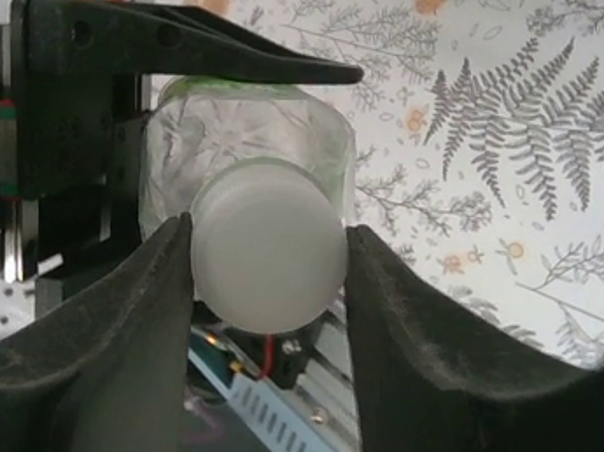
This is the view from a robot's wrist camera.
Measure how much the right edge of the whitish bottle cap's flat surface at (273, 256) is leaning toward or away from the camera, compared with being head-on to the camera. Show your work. Normal (right, down, forward): x=0.14, y=0.20, z=-0.97
Result: 6° away from the camera.
